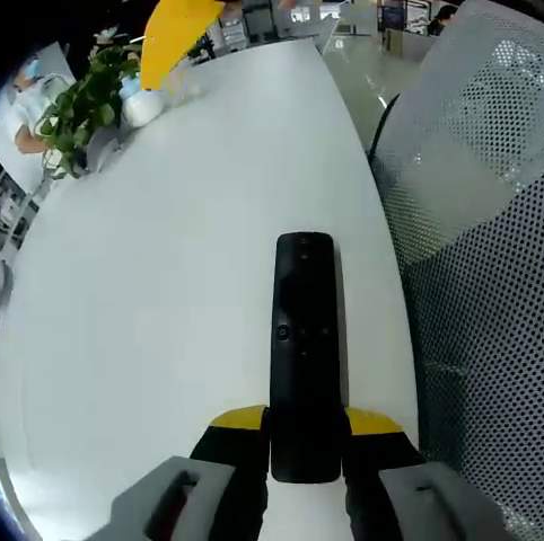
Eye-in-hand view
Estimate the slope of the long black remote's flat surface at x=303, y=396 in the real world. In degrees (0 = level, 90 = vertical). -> 4°
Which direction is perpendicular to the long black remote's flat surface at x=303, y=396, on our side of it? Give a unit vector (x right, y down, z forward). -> (-0.18, -0.44, -0.88)
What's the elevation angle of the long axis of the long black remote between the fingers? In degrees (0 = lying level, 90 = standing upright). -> 1°
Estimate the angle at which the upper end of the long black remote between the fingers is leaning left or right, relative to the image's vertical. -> 0°
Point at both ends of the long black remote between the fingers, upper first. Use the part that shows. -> x=306, y=232 and x=306, y=482
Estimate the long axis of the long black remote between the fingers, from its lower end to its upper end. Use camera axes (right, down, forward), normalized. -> (0.06, -0.90, 0.43)
